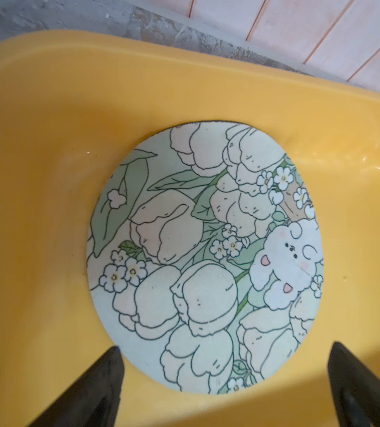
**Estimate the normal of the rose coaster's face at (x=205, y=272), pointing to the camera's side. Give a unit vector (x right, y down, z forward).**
[0.17, -0.19, -0.97]

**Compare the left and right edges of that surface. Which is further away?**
the right edge

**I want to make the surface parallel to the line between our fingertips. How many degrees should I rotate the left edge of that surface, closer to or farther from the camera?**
turn it 19° farther from the camera

